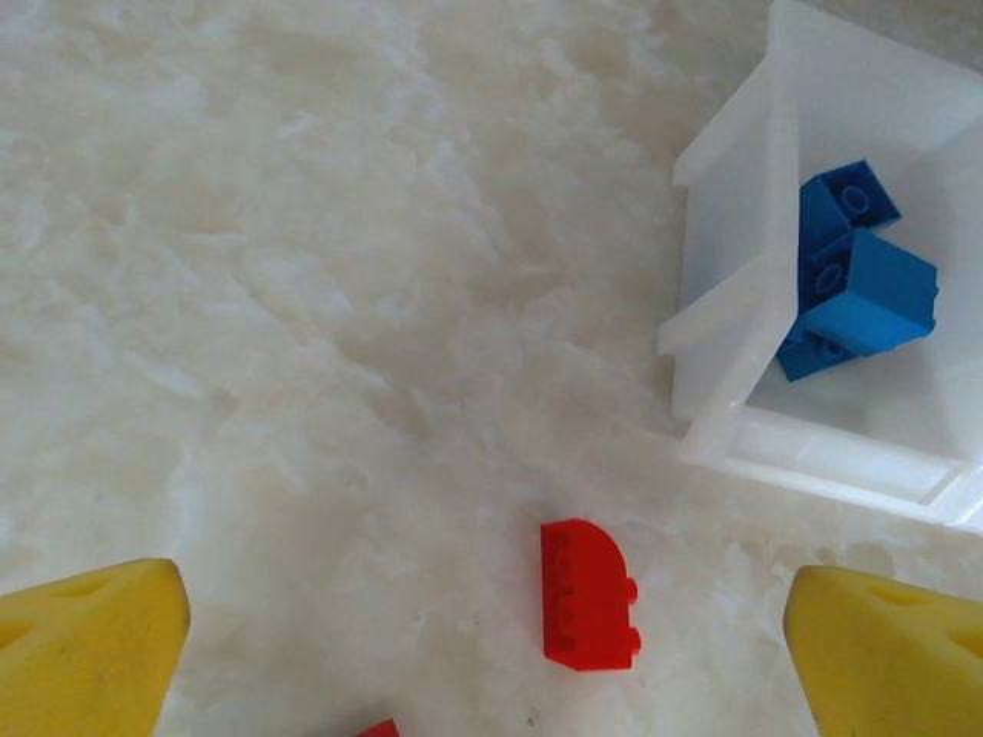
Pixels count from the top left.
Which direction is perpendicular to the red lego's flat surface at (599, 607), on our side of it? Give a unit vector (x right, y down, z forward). [0.16, -0.31, -0.94]
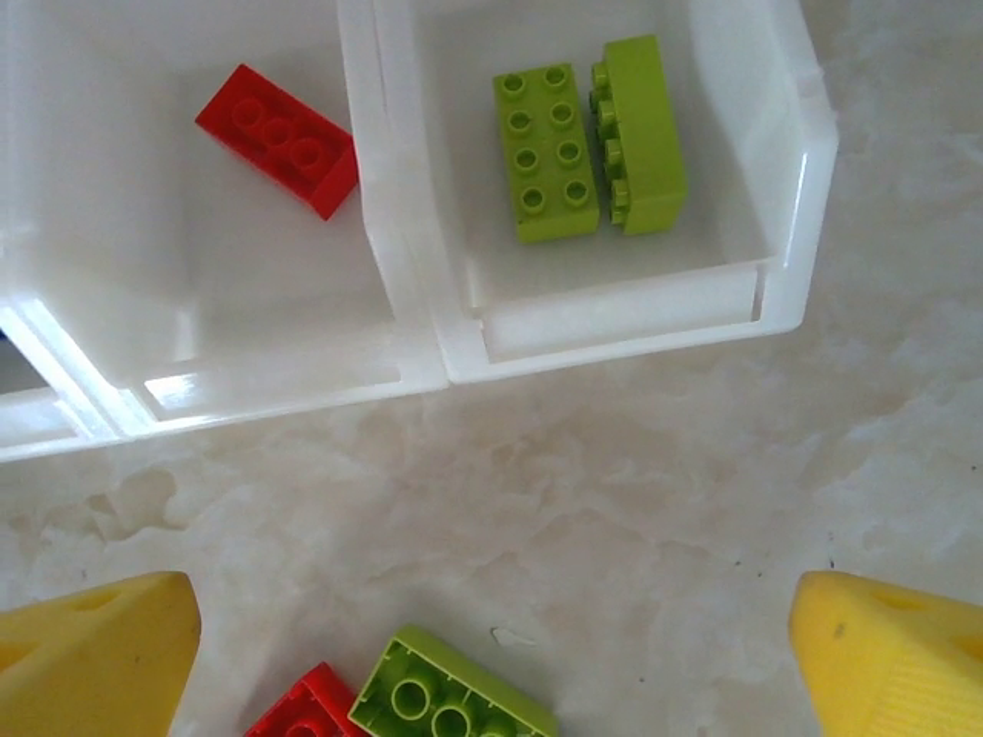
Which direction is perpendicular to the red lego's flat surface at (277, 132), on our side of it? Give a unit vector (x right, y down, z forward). [-0.13, -0.05, -0.99]
